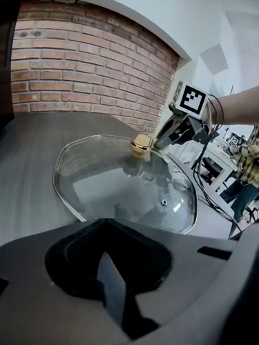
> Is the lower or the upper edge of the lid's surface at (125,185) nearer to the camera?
the lower edge
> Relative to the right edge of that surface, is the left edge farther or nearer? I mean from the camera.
nearer
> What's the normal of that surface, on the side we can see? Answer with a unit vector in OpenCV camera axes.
[0.30, -0.74, -0.60]
